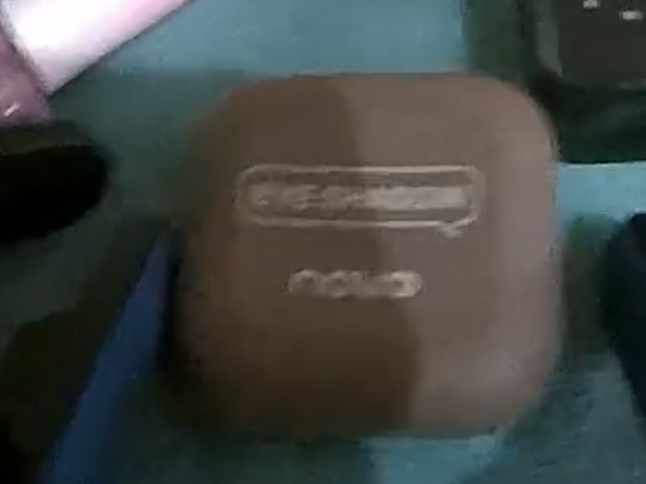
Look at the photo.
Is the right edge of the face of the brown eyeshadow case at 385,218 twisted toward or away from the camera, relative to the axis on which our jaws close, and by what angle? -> 4 degrees toward.
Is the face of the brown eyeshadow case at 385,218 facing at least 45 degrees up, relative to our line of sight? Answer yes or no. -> No.
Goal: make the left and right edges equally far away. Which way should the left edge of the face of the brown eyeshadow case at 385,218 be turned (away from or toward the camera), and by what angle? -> Turn it 5 degrees toward the camera.
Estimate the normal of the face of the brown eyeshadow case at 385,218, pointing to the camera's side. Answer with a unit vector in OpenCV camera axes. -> x=-0.13, y=-0.37, z=-0.92
